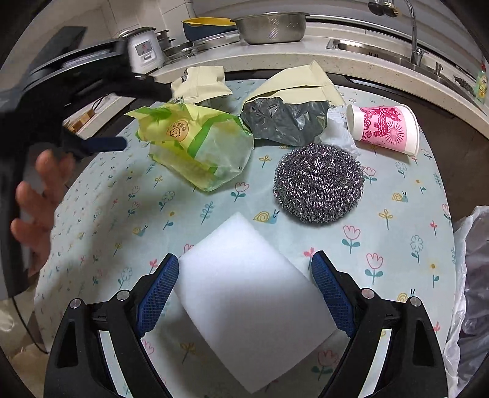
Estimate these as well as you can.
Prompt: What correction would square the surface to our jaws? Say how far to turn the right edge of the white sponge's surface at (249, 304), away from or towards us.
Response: Turn it away from us by 8°.

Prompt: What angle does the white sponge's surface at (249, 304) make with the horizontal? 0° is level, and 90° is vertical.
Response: 4°.

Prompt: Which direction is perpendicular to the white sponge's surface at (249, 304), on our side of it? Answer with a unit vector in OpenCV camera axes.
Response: x=-0.14, y=-0.62, z=-0.77

